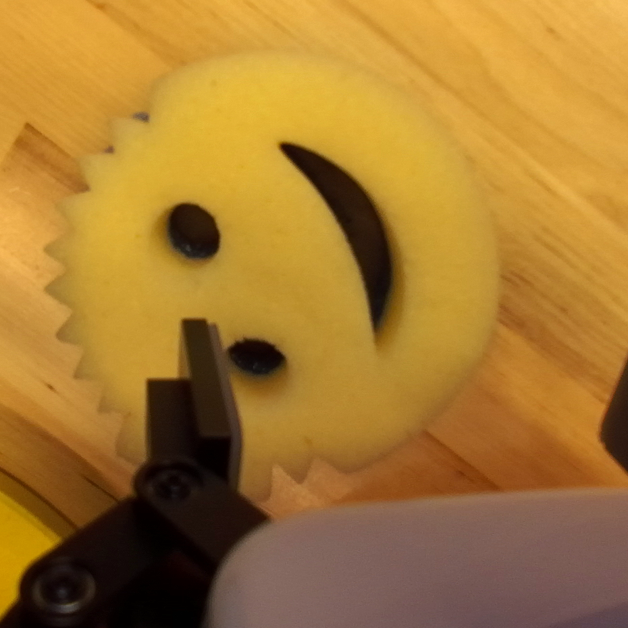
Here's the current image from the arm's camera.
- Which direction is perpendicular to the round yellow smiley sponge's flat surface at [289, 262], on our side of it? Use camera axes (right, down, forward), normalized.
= x=0.05, y=0.28, z=-0.96
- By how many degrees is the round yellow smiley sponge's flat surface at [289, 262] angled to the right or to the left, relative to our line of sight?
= to the right by 1 degree
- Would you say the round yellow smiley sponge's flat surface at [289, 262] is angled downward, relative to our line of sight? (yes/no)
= yes
